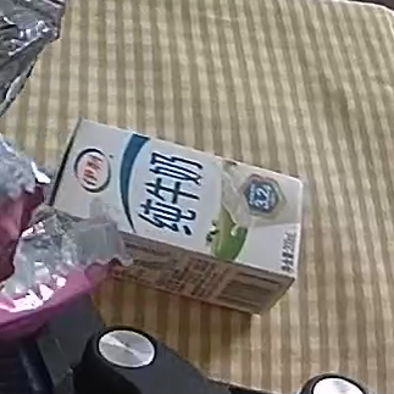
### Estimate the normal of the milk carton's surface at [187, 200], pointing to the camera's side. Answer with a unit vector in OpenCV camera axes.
[0.31, -0.52, -0.79]

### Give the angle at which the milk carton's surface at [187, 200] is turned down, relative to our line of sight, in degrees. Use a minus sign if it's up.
-33

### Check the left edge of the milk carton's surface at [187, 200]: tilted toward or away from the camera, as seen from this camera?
toward

